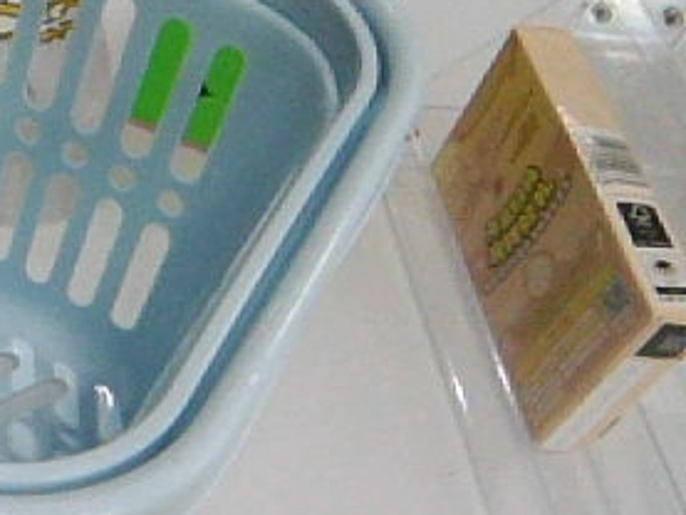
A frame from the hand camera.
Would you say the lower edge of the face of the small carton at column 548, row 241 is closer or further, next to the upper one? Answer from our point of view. Closer.
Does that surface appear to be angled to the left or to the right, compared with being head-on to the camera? Left.
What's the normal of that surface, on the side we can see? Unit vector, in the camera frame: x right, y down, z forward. [-0.90, -0.07, -0.42]
